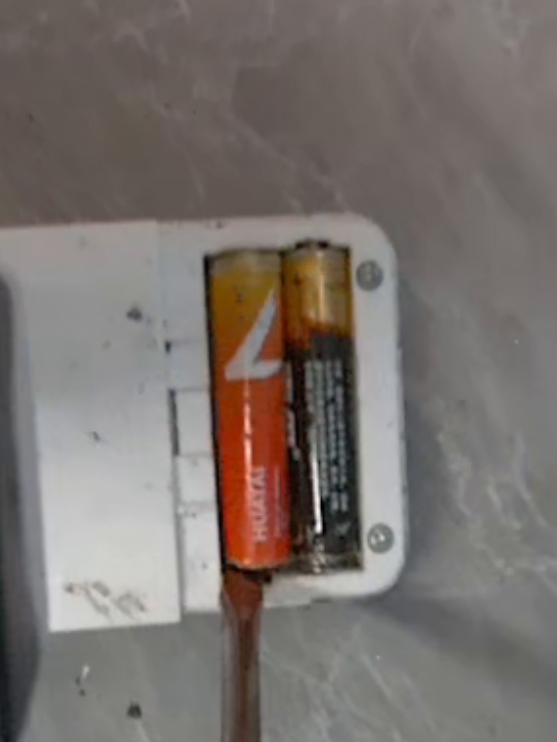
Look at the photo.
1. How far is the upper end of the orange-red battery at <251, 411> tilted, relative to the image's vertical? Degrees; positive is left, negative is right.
3
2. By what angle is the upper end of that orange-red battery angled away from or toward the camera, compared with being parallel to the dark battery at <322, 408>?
3 degrees away
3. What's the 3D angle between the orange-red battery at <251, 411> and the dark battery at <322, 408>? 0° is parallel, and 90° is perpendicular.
3 degrees
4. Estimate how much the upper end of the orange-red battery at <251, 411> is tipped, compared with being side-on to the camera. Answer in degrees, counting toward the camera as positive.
-3
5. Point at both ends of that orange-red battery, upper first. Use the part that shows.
<243, 248> and <258, 572>
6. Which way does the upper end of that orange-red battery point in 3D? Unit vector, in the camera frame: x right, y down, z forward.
[-0.05, -1.00, 0.08]
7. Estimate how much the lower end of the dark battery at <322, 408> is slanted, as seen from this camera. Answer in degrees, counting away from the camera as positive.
0
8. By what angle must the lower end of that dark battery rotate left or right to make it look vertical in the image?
Turn it 2 degrees left
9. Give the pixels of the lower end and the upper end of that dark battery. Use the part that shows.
<327, 571> and <316, 242>
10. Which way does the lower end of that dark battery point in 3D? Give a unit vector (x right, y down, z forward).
[0.04, 1.00, -0.02]
